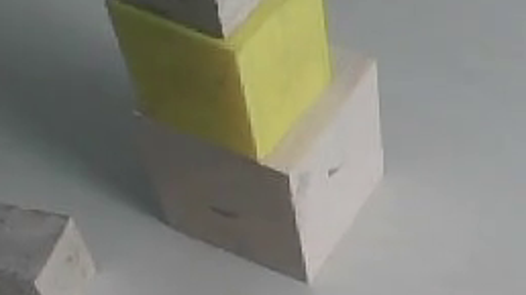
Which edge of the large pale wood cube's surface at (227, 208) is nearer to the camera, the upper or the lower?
upper

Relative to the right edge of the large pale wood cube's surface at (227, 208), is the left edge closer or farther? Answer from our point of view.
farther

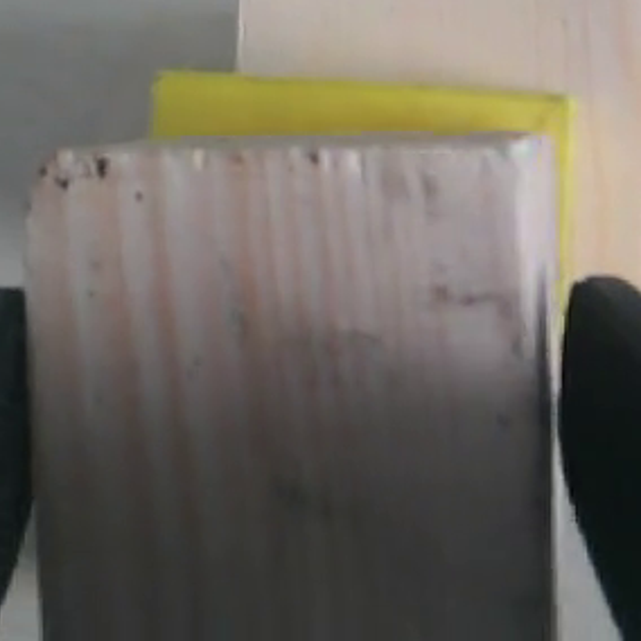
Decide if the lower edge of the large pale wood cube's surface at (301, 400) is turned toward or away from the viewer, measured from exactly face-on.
away

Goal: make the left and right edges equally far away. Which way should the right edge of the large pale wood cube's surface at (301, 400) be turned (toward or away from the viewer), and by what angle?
turn it away from the viewer by 6 deg

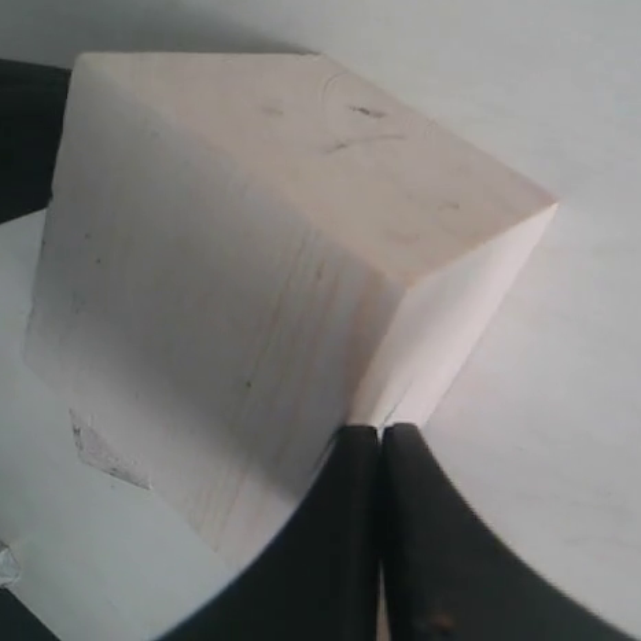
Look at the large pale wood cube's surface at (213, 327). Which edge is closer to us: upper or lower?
upper

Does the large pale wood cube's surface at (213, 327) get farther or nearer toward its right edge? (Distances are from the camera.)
nearer

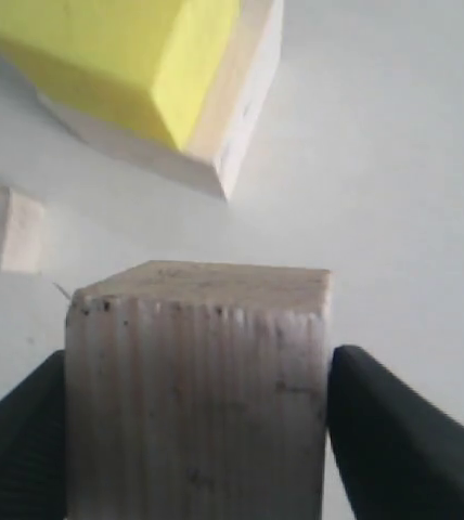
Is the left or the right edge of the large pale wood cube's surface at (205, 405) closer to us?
right

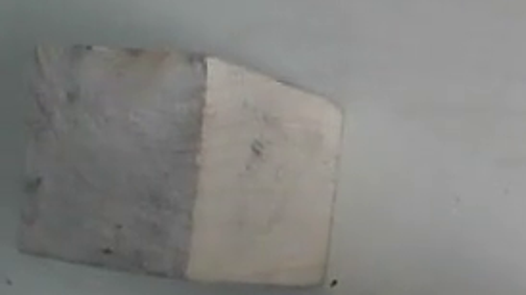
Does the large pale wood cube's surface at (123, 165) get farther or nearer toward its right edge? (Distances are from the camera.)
nearer

